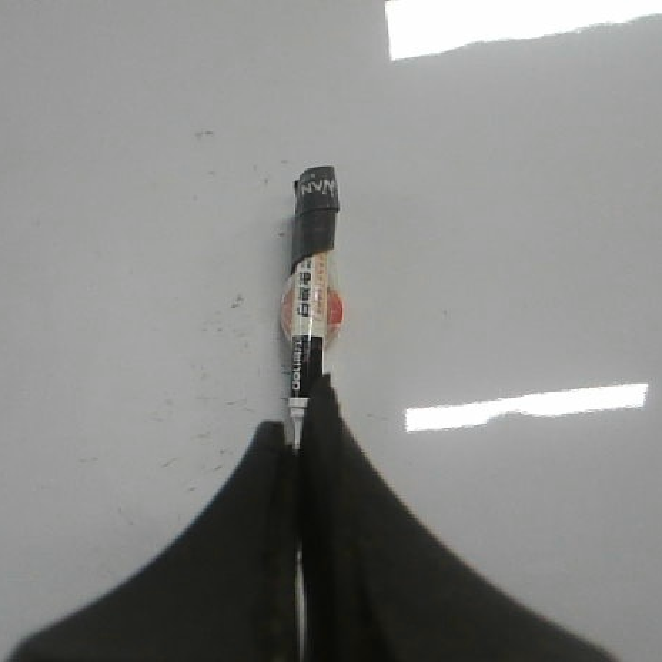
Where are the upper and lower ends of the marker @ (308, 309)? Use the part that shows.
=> (319, 166) and (298, 451)
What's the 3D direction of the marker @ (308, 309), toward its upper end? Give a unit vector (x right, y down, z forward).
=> x=0.07, y=-0.99, z=0.13
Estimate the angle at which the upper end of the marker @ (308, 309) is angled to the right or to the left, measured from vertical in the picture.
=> right by 4°
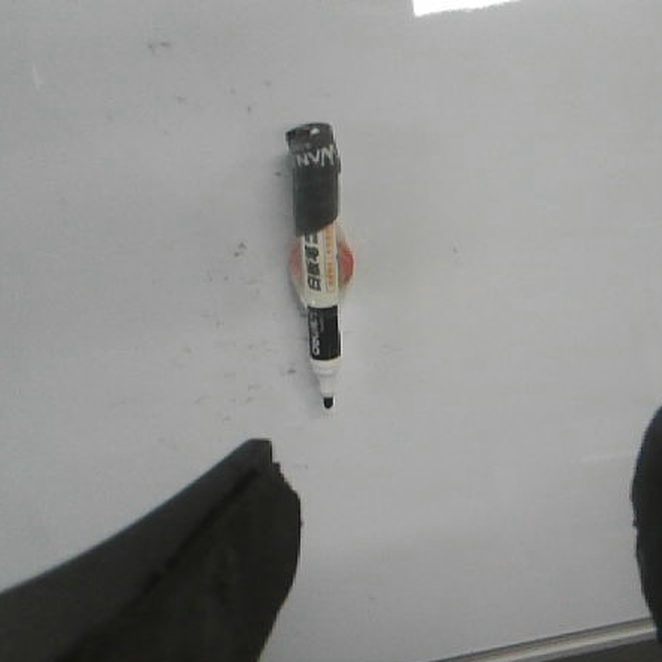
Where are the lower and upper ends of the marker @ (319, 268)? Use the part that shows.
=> (327, 407) and (311, 123)
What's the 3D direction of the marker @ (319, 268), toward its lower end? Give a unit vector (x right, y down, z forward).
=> x=0.04, y=0.89, z=0.45
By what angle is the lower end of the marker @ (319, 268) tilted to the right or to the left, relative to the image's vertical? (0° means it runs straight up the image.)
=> right by 3°
